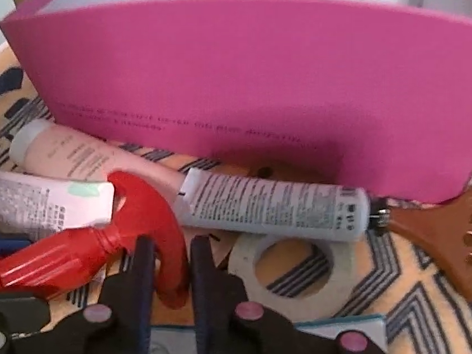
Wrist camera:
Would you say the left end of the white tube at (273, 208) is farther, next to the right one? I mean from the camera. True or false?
True
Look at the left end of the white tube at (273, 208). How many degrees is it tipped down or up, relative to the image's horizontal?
Up by 7°
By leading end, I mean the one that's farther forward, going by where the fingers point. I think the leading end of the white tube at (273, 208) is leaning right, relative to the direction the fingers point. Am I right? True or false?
False
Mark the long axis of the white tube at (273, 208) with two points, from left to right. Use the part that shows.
(176, 196) and (369, 219)
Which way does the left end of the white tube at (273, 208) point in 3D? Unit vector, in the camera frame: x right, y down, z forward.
(-0.93, -0.09, 0.37)
